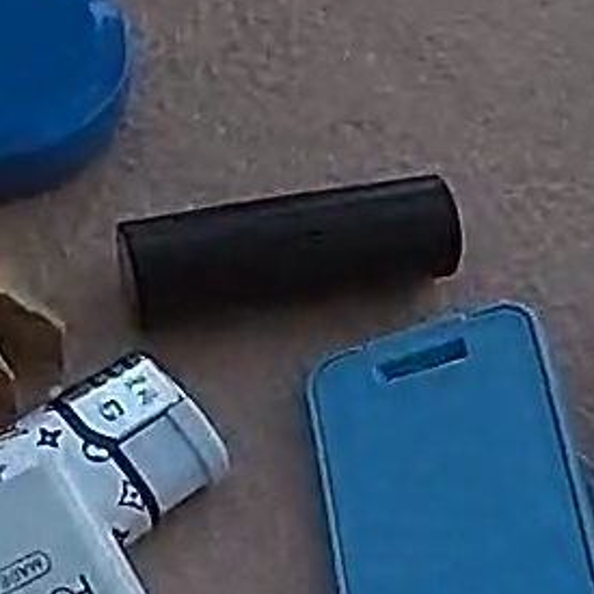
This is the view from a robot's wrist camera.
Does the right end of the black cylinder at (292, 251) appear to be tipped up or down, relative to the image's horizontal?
Up
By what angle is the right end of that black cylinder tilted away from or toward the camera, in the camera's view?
Away from the camera by 15 degrees
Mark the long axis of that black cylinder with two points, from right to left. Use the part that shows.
(462, 224) and (123, 279)
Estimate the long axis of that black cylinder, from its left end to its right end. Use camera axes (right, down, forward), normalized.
x=0.96, y=-0.17, z=0.24
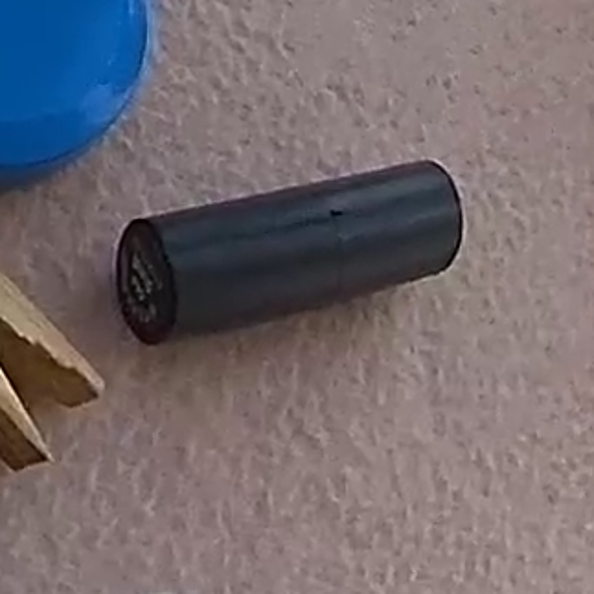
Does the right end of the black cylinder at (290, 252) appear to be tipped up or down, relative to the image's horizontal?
Up
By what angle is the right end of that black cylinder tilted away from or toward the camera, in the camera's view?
Away from the camera by 36 degrees
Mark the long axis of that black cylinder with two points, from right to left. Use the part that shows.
(460, 208) and (116, 290)
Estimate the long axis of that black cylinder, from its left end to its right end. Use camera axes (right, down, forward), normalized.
x=0.81, y=-0.16, z=0.57
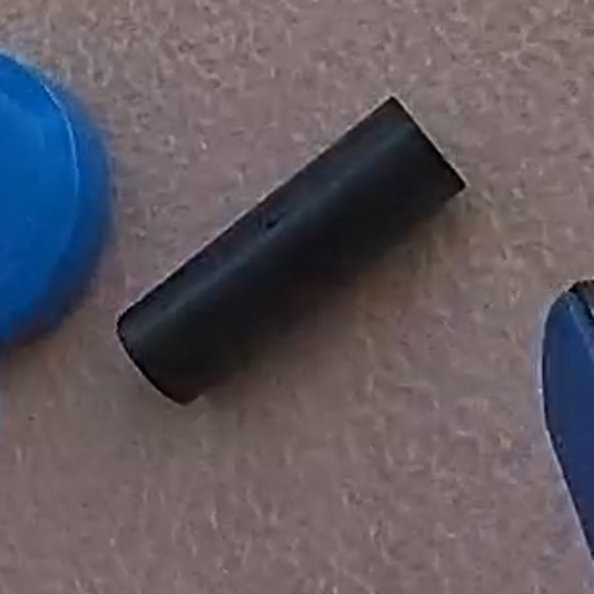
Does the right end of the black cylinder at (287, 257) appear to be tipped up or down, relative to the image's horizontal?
Up
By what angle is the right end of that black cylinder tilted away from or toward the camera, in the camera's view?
Toward the camera by 10 degrees
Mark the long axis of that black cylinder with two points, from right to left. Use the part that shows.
(435, 142) and (136, 369)
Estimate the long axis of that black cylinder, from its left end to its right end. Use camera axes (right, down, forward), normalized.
x=0.78, y=-0.60, z=-0.18
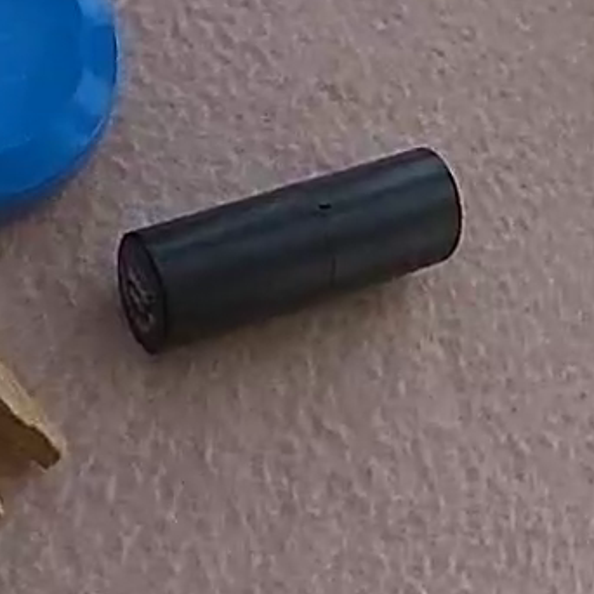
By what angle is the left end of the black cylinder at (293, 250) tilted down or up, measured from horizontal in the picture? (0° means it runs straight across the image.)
Down by 19 degrees
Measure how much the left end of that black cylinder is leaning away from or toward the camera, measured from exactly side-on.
Toward the camera by 31 degrees
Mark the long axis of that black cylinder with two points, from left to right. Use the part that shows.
(123, 307) and (459, 188)
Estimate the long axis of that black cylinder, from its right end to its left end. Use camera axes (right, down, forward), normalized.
x=-0.83, y=0.26, z=-0.49
